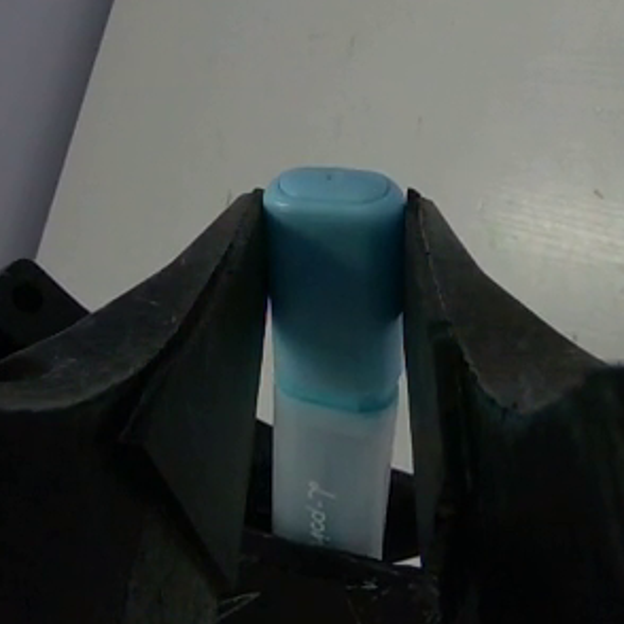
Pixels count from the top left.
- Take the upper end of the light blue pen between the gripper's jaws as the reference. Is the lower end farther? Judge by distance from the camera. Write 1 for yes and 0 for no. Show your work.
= Ends: lower (330, 557); upper (343, 168)
Axis, upper to lower (right, down, forward): (-0.01, 0.77, 0.64)
Result: 1
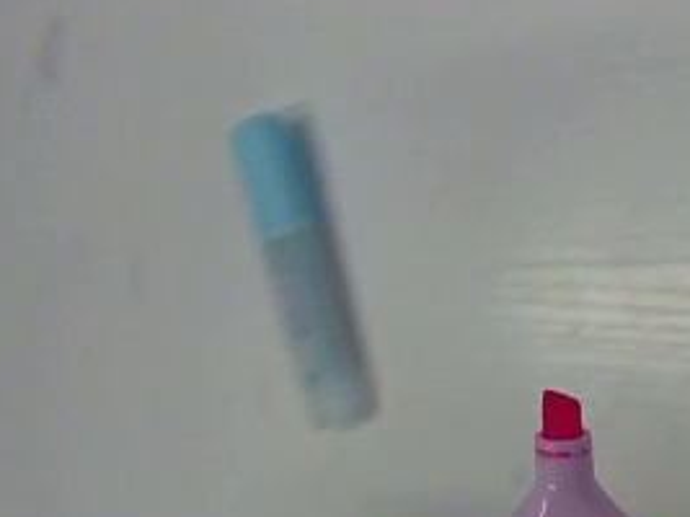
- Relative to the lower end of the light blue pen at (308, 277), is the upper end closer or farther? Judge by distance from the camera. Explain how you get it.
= Ends: upper (262, 113); lower (350, 428)
Axis, lower to upper (right, down, forward): (-0.23, -0.95, 0.22)
Result: Farther
